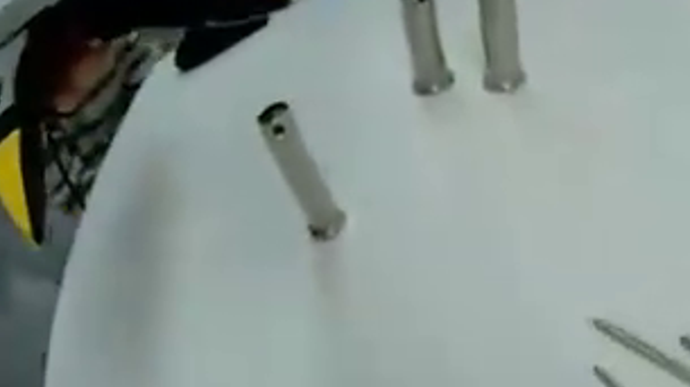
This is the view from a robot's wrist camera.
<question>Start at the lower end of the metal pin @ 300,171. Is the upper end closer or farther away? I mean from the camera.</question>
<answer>Closer.</answer>
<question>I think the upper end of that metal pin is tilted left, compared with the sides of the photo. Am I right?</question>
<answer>Yes.</answer>
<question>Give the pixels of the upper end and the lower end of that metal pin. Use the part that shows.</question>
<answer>268,106 and 335,235</answer>
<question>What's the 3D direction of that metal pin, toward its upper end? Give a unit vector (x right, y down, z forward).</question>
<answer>x=-0.38, y=-0.71, z=-0.60</answer>
